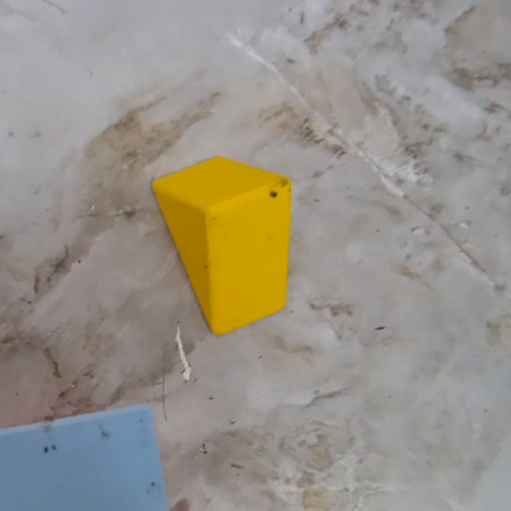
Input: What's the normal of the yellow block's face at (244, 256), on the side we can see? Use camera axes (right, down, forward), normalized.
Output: x=0.55, y=0.32, z=-0.77
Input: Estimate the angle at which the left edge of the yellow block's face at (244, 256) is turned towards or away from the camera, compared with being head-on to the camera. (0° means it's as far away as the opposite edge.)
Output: 34° towards the camera
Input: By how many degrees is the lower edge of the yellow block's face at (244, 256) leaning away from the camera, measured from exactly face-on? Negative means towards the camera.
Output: 22
